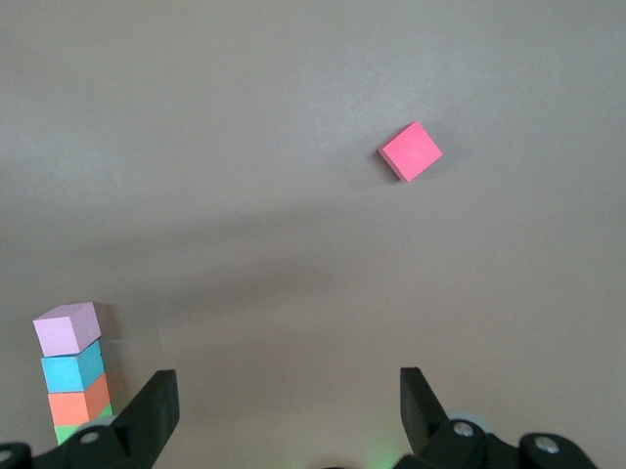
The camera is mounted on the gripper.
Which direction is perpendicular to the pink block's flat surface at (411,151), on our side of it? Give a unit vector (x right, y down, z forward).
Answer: [-0.04, 0.19, -0.98]
